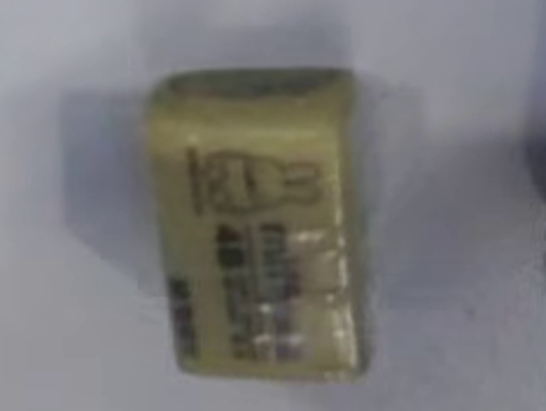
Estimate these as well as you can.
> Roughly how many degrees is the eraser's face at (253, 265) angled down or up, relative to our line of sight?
36° down
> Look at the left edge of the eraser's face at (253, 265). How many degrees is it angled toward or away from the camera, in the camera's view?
12° away from the camera
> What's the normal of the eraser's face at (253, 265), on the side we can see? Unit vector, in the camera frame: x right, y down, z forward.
x=-0.15, y=0.55, z=-0.82
